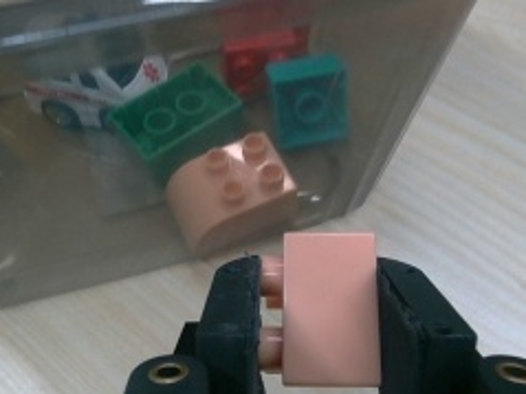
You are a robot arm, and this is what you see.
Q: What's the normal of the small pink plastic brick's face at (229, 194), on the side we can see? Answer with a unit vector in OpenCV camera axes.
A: [0.27, 0.85, -0.46]
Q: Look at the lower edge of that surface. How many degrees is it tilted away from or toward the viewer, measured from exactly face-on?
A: away by 60°
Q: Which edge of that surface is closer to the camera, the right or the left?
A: left
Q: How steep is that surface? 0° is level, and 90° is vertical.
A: 85°
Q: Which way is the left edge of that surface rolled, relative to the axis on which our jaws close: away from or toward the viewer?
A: toward
